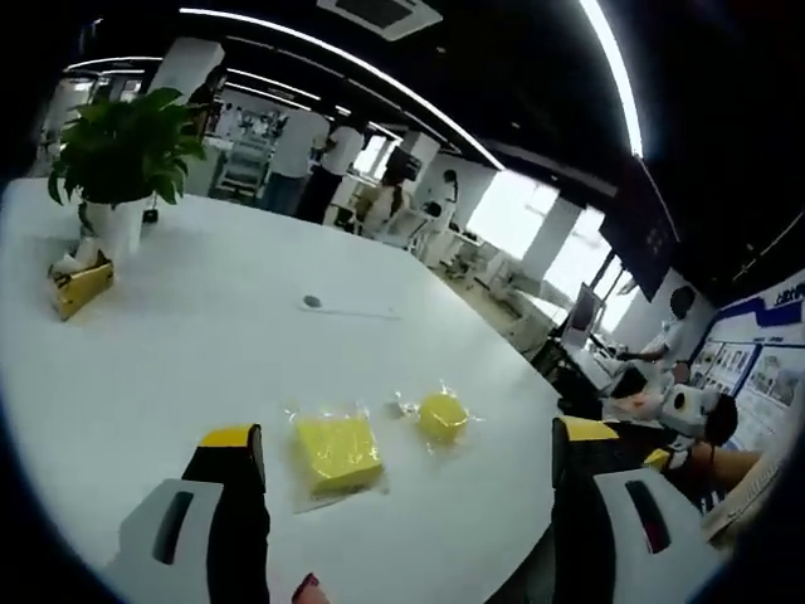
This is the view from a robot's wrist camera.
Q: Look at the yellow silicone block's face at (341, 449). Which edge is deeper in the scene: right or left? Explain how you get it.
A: Normal (right, down, forward): x=0.48, y=-0.81, z=-0.34
Result: the right edge
